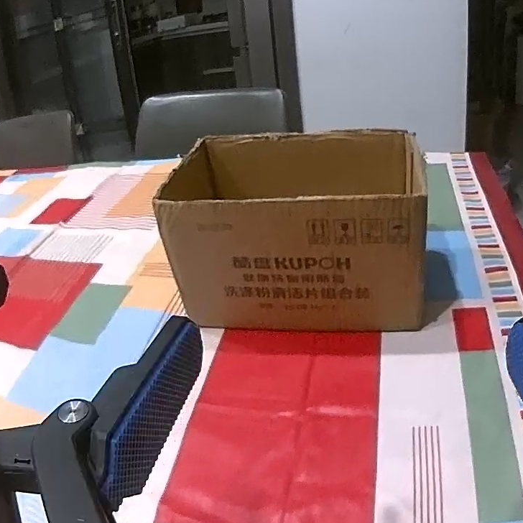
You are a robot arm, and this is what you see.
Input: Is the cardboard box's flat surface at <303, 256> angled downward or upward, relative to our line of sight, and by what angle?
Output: down by 38 degrees
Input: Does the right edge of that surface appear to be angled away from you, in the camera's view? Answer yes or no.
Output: no
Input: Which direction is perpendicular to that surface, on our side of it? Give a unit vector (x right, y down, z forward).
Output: x=-0.21, y=0.61, z=-0.76
